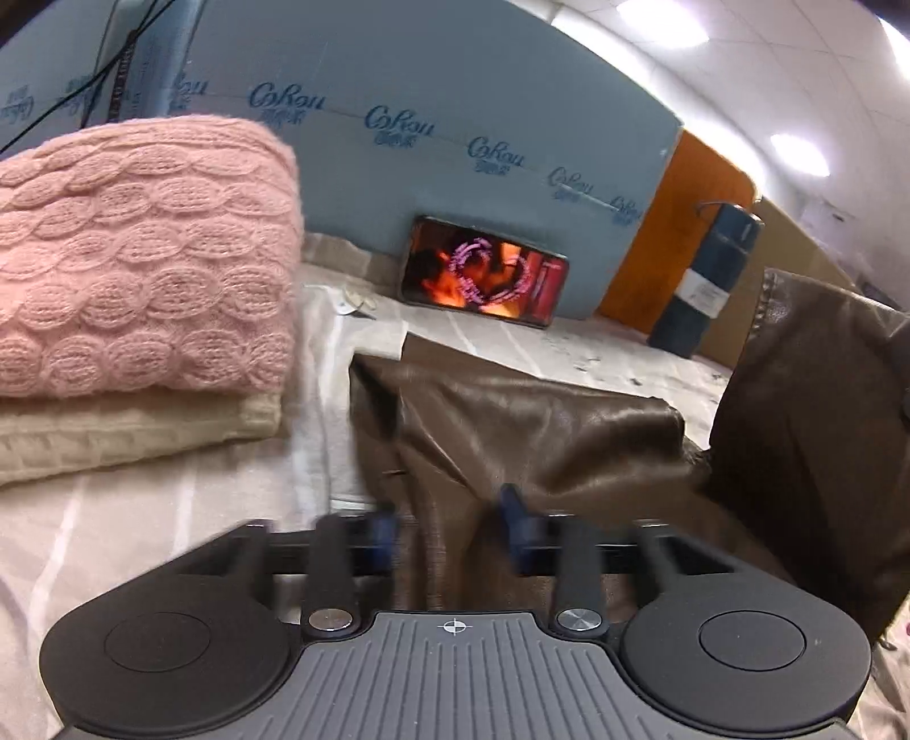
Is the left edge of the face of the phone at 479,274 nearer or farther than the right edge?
Nearer
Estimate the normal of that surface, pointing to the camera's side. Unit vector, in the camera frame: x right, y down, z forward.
[0.39, 0.33, -0.86]
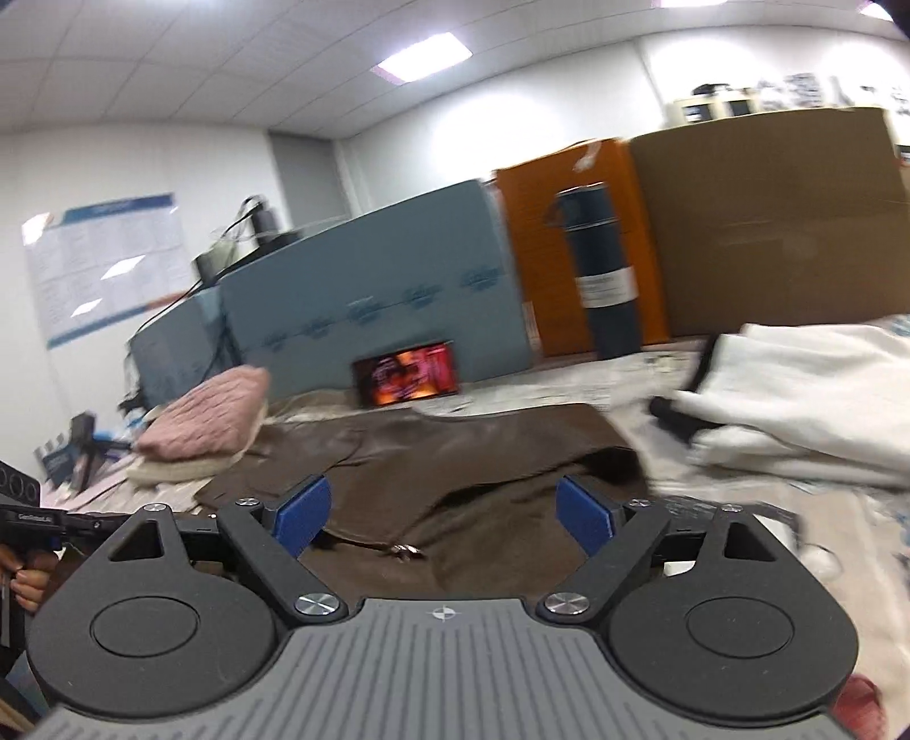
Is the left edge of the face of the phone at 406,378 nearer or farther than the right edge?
Farther
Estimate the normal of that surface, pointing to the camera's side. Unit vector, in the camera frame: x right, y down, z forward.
[-0.32, 0.04, -0.95]
